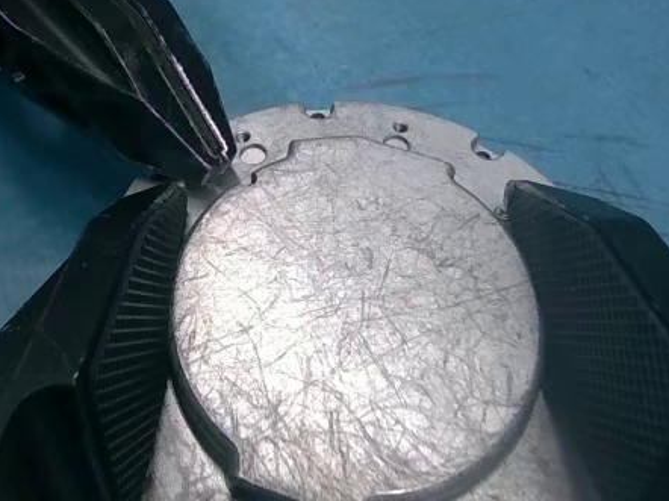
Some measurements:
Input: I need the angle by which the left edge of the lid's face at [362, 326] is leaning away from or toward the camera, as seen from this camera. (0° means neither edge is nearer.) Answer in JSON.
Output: {"direction": "toward", "degrees": 8}
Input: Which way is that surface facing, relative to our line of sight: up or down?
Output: up
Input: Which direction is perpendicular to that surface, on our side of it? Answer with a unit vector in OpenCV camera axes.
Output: x=0.09, y=-0.49, z=-0.87
